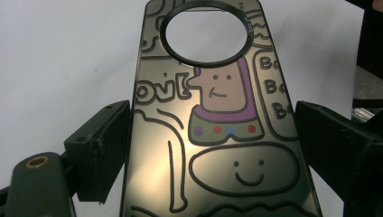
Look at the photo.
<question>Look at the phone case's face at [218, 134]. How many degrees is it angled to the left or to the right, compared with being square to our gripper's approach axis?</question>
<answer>0°</answer>
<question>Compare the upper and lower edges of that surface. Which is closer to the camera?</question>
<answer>Lower</answer>
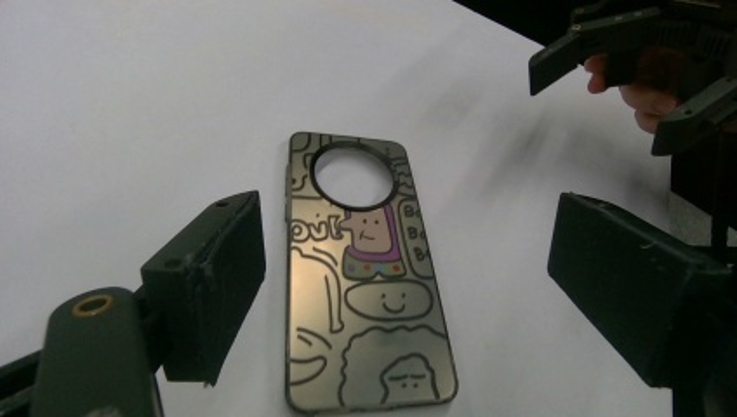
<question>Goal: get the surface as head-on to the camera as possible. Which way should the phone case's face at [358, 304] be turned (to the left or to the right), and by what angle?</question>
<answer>Turn it 13° left</answer>
